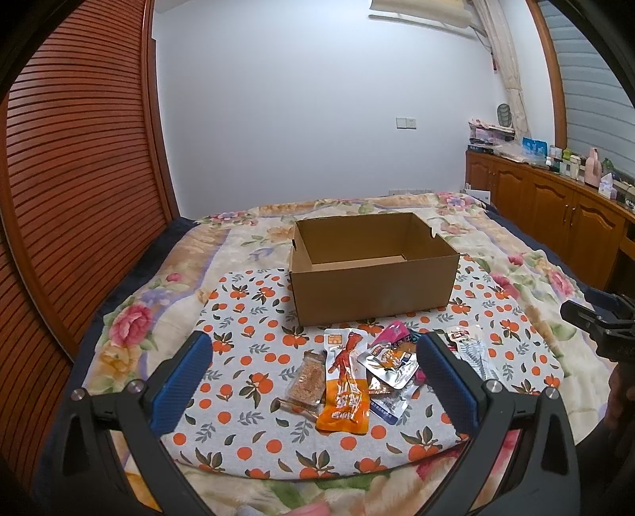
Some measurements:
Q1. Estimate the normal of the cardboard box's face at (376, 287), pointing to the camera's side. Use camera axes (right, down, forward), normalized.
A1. x=0.07, y=0.52, z=-0.85

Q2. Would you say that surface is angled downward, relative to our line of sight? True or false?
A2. true

